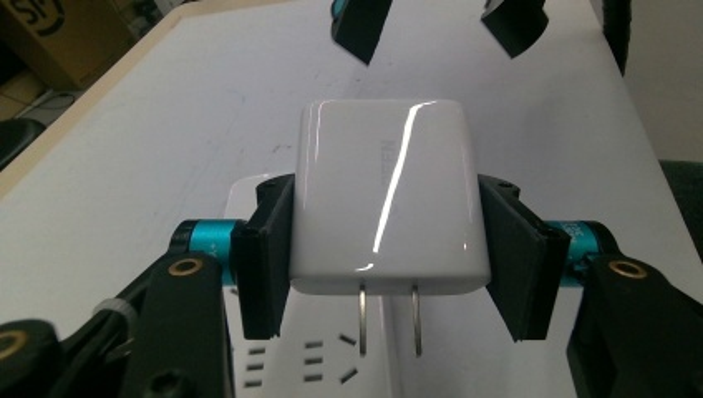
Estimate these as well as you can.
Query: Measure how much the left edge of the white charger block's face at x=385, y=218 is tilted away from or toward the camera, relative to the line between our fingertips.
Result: 2 deg away
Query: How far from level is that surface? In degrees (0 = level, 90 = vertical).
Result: 25 deg
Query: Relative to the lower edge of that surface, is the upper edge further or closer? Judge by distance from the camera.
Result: further
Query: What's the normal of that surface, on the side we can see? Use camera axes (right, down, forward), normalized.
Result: (-0.03, -0.30, -0.95)
